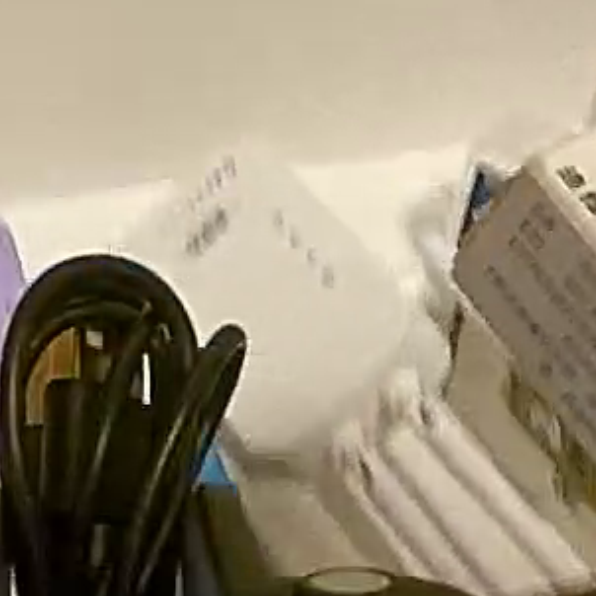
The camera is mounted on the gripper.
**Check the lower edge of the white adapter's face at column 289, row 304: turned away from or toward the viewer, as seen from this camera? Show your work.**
Normal (right, down, forward): x=-0.34, y=-0.38, z=-0.86
Result: Toward.

